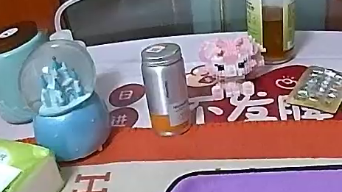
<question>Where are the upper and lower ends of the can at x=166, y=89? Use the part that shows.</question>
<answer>x=159, y=43 and x=173, y=135</answer>
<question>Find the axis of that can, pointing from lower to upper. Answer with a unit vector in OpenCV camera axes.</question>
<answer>(-0.15, -0.91, -0.38)</answer>
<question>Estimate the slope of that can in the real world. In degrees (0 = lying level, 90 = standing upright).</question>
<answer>81 deg</answer>
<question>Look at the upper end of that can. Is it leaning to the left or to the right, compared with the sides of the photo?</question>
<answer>To the left</answer>
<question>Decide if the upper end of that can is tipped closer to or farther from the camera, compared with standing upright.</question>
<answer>Farther from the camera</answer>
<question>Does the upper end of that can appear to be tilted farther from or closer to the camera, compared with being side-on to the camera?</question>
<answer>Closer to the camera</answer>
